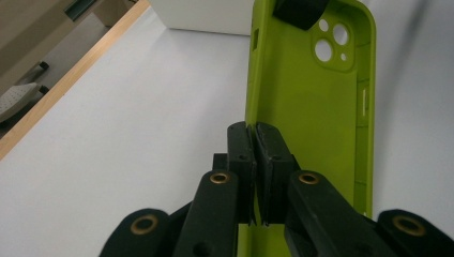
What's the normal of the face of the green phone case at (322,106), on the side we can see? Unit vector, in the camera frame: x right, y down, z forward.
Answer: [0.18, -0.06, -0.98]
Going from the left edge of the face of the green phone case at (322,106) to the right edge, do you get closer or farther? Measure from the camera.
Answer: Farther.
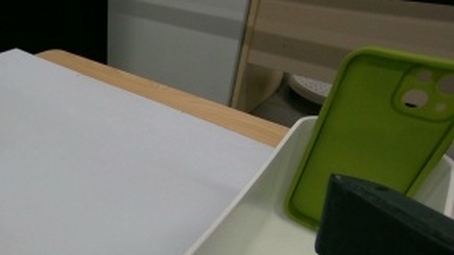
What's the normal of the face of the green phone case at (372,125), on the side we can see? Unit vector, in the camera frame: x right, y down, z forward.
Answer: [-0.41, 0.31, -0.86]
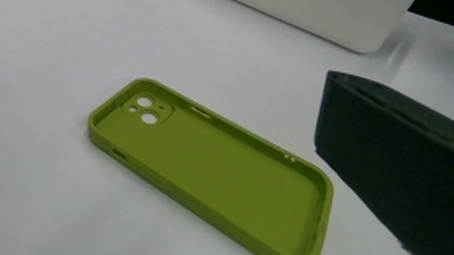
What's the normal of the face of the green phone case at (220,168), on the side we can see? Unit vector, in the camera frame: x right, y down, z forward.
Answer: [0.29, -0.69, -0.66]
